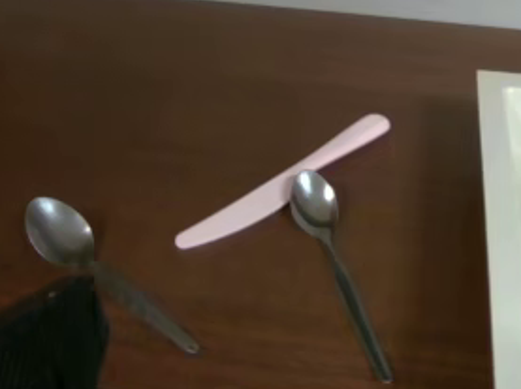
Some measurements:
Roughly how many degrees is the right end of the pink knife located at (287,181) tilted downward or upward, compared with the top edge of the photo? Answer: upward by 34 deg
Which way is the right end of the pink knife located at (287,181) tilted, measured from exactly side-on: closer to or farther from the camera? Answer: farther from the camera
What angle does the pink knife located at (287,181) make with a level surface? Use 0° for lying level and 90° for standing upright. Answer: 1 deg
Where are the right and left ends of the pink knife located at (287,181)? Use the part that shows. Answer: (384,115) and (181,253)
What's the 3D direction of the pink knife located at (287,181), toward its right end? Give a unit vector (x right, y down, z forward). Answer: x=0.73, y=-0.49, z=0.48
